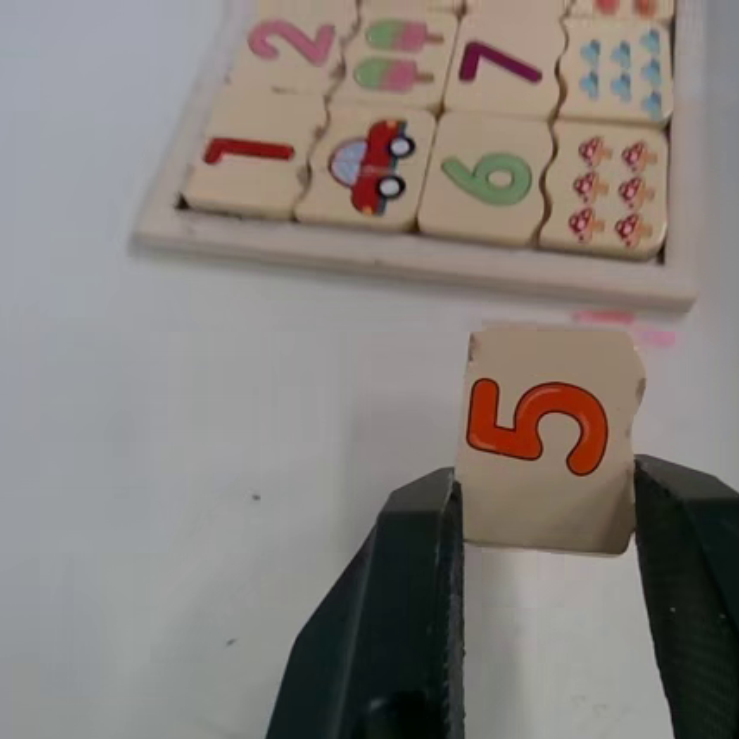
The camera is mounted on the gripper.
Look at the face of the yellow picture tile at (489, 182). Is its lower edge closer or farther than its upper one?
Closer

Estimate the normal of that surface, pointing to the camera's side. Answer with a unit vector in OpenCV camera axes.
x=-0.12, y=-0.44, z=-0.89

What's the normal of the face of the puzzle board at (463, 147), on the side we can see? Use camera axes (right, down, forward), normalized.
x=-0.12, y=-0.43, z=-0.90

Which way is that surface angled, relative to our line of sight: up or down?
Up

